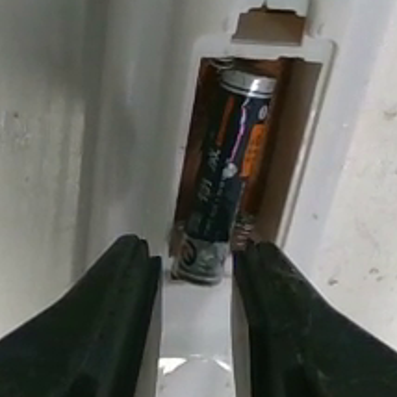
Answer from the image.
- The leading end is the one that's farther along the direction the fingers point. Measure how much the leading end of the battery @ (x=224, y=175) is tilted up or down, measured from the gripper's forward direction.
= 68 degrees up
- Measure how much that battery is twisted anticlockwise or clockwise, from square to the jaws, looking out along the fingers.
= 14 degrees clockwise
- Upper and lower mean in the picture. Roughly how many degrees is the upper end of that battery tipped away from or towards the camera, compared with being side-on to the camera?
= 29 degrees towards
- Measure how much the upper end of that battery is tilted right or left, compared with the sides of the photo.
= 15 degrees right
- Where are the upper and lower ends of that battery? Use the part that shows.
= (x=253, y=68) and (x=194, y=283)
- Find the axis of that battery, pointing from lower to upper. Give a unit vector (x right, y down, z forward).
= [0.22, -0.84, -0.50]
